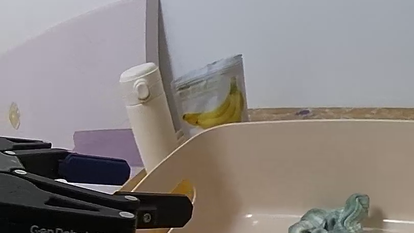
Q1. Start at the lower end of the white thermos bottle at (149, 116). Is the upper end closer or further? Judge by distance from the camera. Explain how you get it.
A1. Ends: upper (139, 65); lower (162, 167)
Axis, lower to upper (right, down, forward): x=-0.19, y=-0.92, z=-0.34
Result: closer

